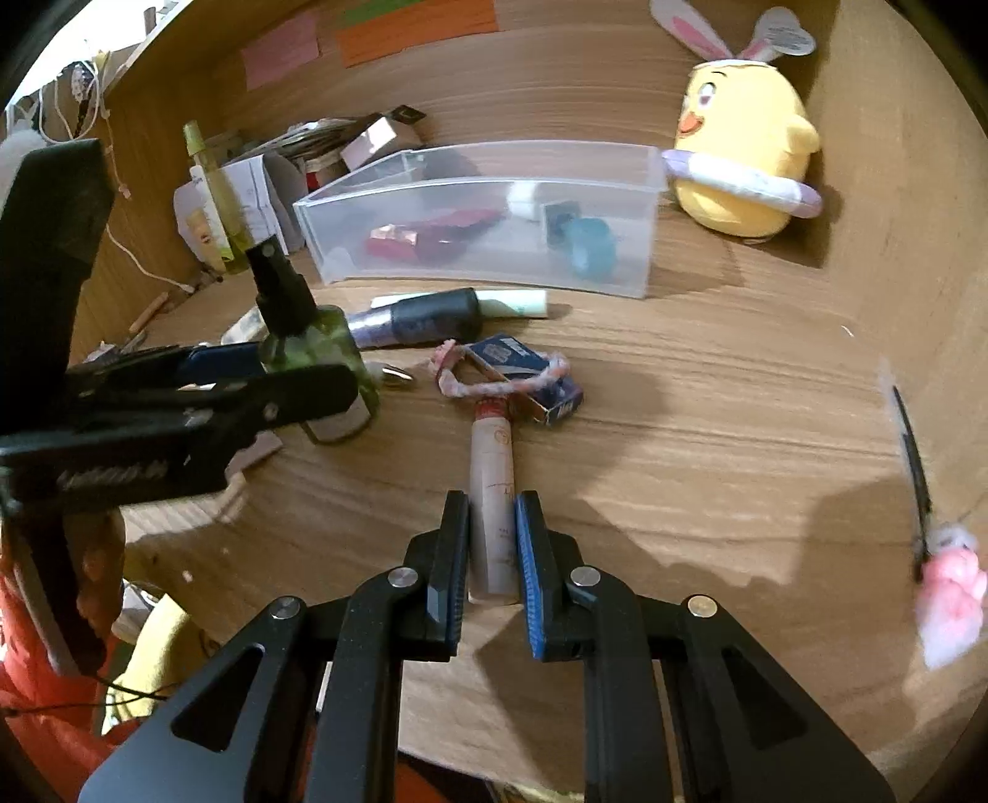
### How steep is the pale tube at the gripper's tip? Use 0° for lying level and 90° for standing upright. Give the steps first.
Ends: upper (490, 398); lower (494, 604)
Axis, lower to upper (right, down, forward): (-0.02, -0.67, 0.74)
Up: (-0.12, -0.69, -0.71)
Result: 4°

